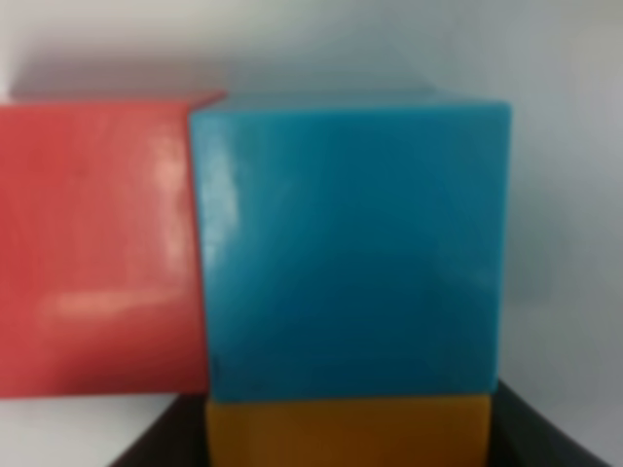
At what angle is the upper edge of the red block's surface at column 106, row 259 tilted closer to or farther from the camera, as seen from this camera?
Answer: 18° closer to the camera.
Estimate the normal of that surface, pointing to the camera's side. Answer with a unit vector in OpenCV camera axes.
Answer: x=-0.01, y=0.26, z=-0.97
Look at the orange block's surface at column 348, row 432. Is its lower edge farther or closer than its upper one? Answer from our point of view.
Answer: Farther.
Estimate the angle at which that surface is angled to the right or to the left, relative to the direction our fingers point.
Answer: 0°.
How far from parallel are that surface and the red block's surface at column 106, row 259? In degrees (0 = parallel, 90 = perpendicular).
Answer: 2°.
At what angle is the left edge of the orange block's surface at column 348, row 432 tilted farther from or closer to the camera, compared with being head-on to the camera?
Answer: 4° closer to the camera.
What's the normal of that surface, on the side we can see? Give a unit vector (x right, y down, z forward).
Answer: x=0.01, y=0.28, z=-0.96
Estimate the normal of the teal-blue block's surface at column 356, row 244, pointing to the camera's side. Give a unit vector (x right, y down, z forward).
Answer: x=0.01, y=0.27, z=-0.96
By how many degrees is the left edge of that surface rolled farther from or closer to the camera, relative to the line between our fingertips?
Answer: 0°.
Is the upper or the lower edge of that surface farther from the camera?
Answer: The lower edge.
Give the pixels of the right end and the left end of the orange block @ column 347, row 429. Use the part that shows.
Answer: column 493, row 425 and column 206, row 434
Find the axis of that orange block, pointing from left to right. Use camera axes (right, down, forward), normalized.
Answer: x=1.00, y=-0.03, z=0.00
